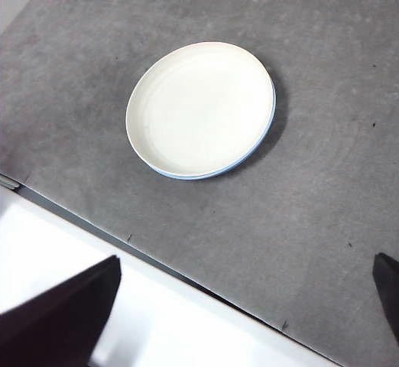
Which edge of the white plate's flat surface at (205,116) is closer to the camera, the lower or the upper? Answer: Lower.
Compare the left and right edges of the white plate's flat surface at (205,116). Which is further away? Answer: Left.
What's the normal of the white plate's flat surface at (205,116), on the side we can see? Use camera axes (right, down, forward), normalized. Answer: (-0.40, -0.39, -0.83)
